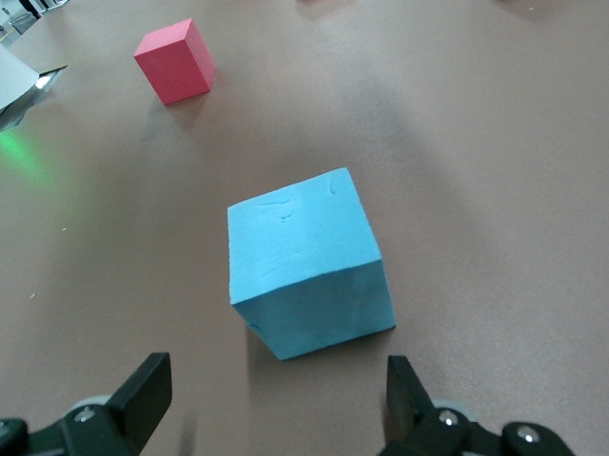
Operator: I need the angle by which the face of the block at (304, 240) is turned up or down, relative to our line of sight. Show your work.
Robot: Normal (right, down, forward): [-0.27, -0.63, -0.73]
Result: up by 39 deg
